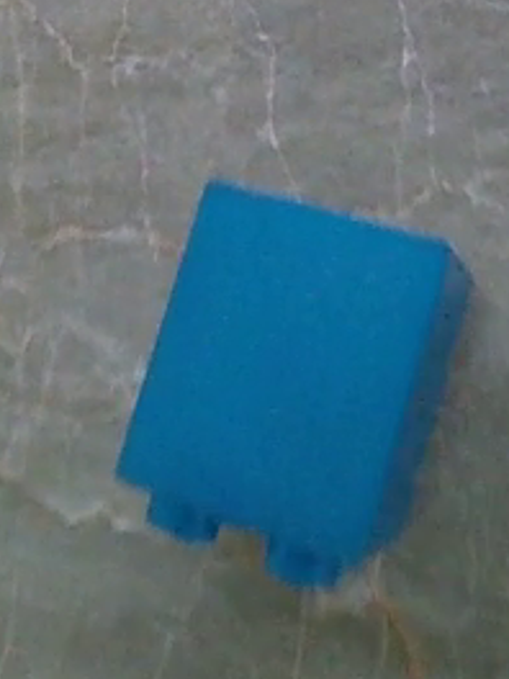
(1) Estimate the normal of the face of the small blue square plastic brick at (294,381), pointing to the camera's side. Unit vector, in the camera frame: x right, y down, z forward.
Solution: [-0.29, -0.06, -0.96]
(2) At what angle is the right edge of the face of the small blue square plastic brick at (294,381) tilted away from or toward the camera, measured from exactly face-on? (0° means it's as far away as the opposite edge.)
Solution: 14 degrees toward.
